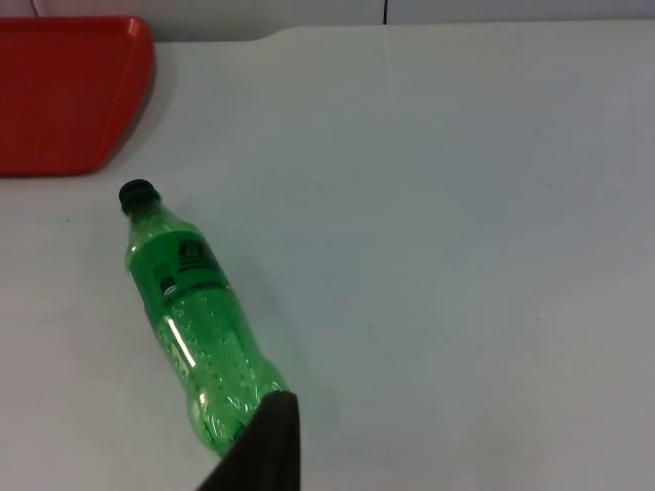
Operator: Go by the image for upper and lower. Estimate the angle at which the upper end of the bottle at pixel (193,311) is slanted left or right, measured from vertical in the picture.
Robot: Left by 25 deg.
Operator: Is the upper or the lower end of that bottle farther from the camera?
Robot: Upper.
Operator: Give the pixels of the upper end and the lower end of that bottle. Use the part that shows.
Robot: (132,180) and (251,441)
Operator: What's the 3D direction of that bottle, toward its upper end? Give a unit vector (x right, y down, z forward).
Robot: [-0.45, -0.66, 0.59]
